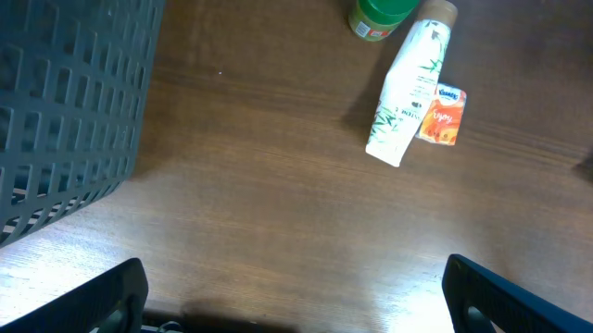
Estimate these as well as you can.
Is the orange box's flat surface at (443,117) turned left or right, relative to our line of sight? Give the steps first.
Normal (right, down, forward): [0.09, 0.05, -0.99]
Result: right

